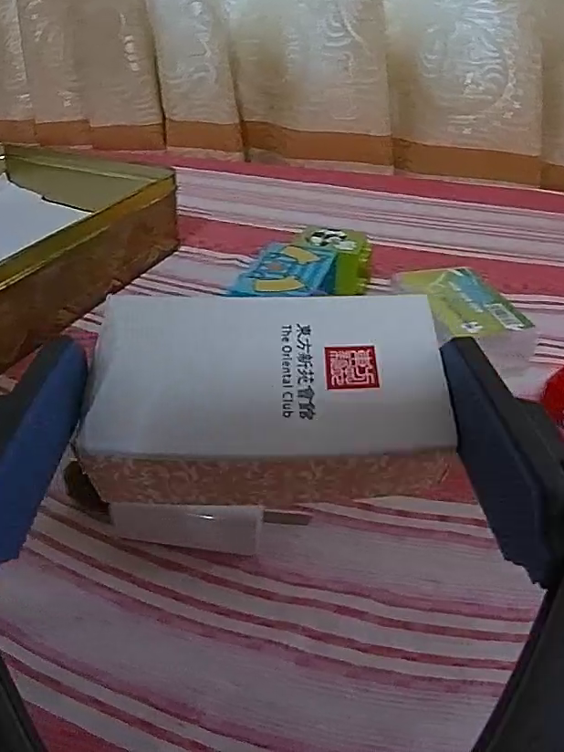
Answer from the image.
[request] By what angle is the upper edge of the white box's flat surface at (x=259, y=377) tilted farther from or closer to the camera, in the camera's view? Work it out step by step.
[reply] Normal (right, down, forward): x=0.04, y=-0.53, z=-0.85
Result: 32 degrees farther from the camera
